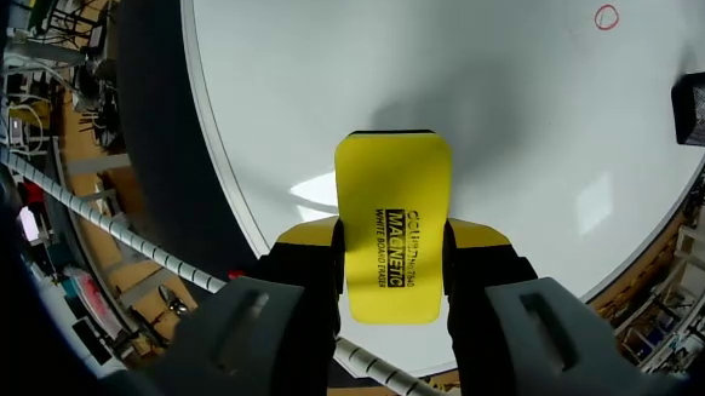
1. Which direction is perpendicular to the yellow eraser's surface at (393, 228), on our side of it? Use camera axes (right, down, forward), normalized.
(-0.18, 0.32, -0.93)
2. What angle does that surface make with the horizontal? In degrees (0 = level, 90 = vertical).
1°.
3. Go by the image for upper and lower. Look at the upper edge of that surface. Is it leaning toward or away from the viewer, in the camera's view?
Toward.
